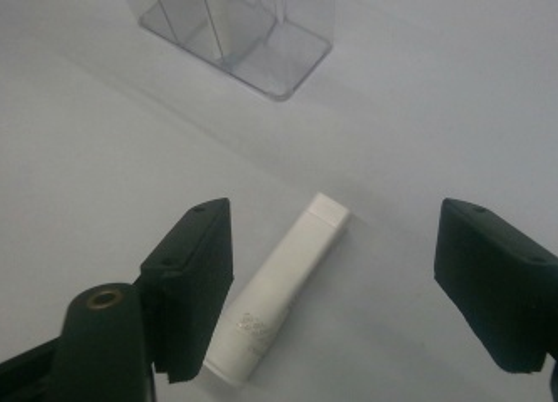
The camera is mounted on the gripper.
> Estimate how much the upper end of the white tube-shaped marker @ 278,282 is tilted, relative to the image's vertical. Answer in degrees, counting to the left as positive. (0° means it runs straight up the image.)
-34
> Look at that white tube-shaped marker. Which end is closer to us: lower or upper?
the lower end
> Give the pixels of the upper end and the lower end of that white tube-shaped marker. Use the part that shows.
333,201 and 216,373
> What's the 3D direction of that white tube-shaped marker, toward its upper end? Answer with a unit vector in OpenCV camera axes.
[0.57, -0.76, 0.31]
